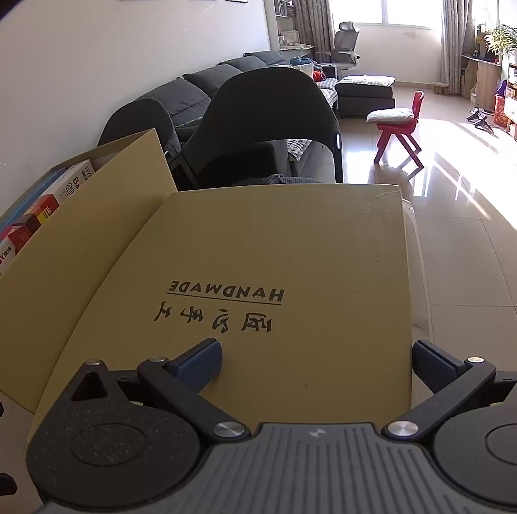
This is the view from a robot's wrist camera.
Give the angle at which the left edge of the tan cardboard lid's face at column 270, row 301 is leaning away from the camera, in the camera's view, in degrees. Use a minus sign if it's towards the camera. 16
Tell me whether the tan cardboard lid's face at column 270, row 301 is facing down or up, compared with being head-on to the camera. Up
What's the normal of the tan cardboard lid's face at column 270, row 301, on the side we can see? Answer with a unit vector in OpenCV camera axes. x=-0.24, y=-0.72, z=-0.65
